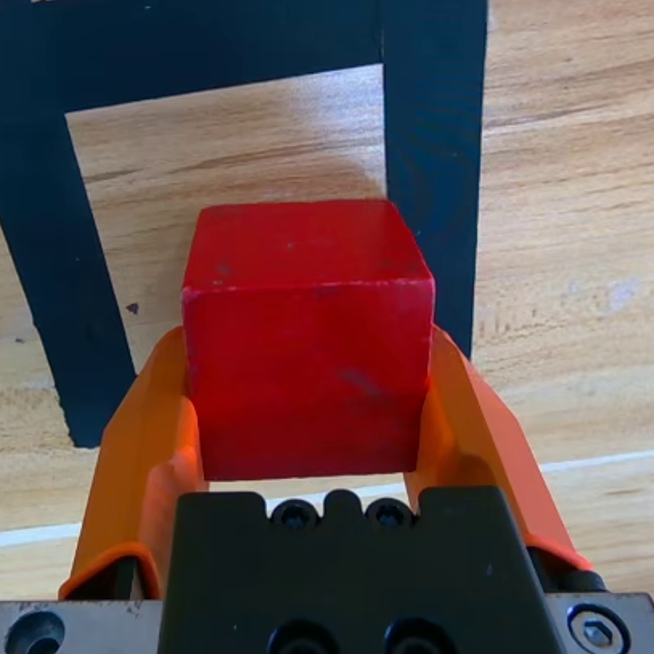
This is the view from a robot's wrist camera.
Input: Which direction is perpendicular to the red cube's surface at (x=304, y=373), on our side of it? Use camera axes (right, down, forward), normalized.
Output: [0.07, 0.50, -0.86]
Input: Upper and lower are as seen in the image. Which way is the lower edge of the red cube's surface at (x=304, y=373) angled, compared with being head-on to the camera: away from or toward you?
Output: Away from me.
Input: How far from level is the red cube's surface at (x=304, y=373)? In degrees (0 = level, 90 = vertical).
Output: 4 deg.
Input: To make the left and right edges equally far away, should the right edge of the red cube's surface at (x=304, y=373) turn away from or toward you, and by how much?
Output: Turn it toward me by 3 deg.
